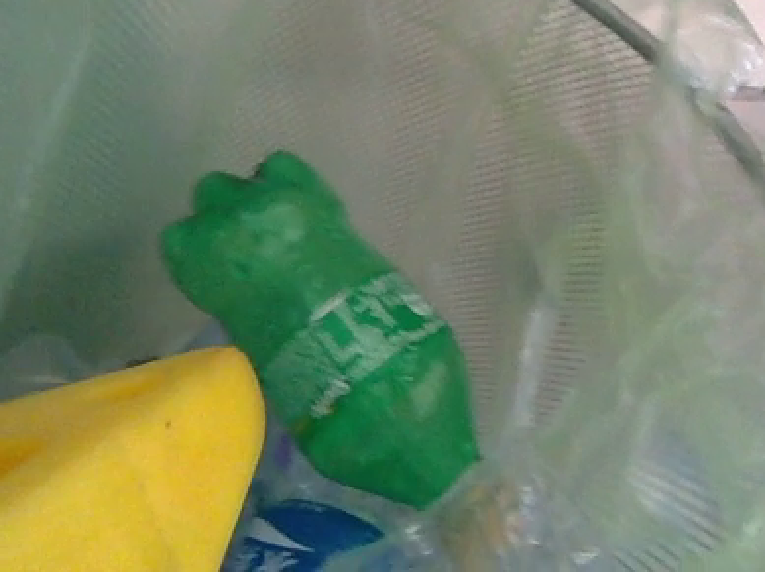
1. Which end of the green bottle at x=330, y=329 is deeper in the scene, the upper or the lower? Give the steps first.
Ends: upper x=212, y=171; lower x=449, y=487
Axis, lower to upper (right, down, forward): x=-0.59, y=-0.75, z=0.31
Result: upper
